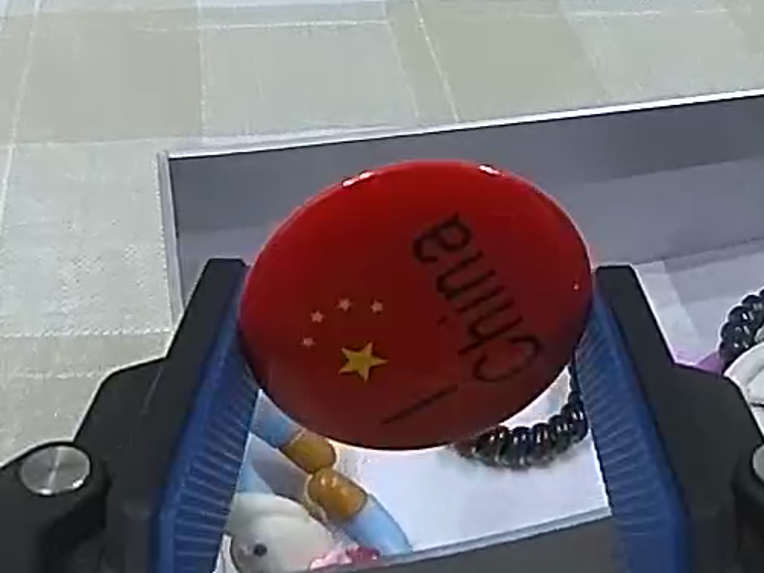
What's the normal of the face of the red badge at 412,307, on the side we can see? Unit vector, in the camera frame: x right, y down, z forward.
[0.11, 0.56, -0.82]

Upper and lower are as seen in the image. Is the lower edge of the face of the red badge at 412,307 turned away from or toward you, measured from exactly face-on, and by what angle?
35 degrees away from me

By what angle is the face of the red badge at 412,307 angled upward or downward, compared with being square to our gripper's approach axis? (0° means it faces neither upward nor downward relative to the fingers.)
5 degrees downward

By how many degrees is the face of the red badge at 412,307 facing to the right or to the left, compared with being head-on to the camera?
9 degrees to the right

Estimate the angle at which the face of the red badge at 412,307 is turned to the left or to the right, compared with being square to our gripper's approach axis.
7 degrees to the right

